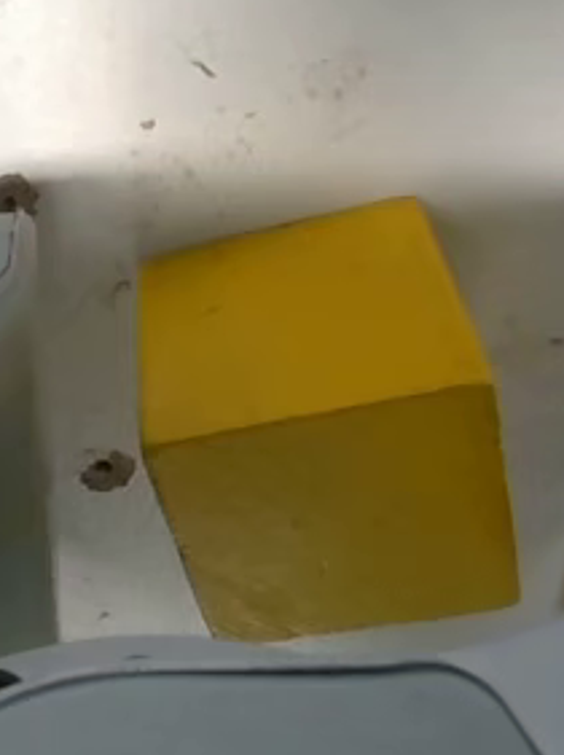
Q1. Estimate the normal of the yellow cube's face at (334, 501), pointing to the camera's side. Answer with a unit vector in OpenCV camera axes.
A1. (0.11, 0.58, -0.81)

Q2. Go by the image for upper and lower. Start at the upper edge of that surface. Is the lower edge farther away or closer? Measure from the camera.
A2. Farther away

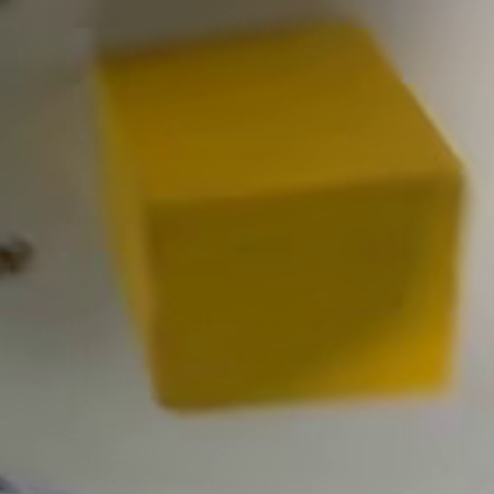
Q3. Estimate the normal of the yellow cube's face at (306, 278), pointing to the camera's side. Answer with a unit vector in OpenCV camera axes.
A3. (0.24, 0.56, -0.79)

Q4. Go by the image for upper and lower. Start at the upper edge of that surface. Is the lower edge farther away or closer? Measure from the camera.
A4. Farther away

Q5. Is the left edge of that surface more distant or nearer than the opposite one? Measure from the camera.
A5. Nearer

